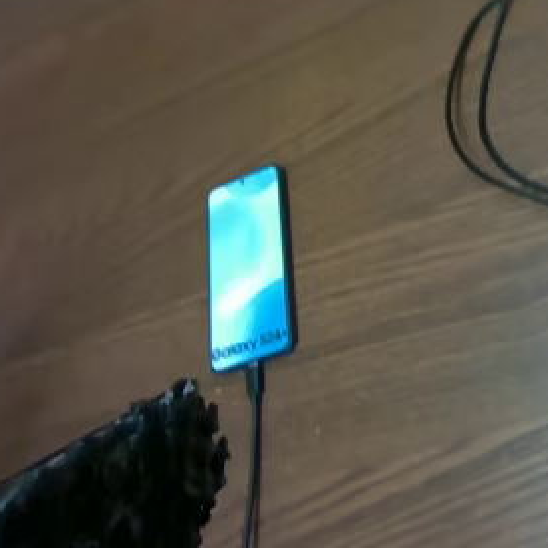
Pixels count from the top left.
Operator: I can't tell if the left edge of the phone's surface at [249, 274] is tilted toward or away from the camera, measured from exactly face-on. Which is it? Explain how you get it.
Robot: Normal (right, down, forward): (-0.65, -0.22, -0.72)
Result: away
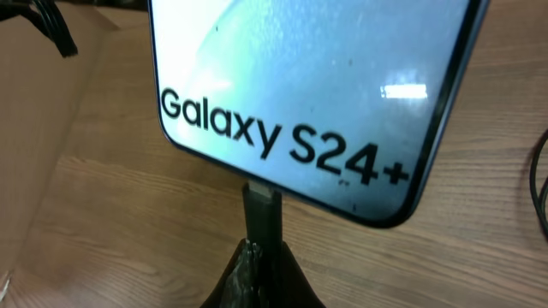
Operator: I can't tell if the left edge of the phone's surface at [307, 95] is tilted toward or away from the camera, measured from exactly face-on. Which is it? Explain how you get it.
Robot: Normal (right, down, forward): (-0.49, 0.28, -0.83)
Result: away
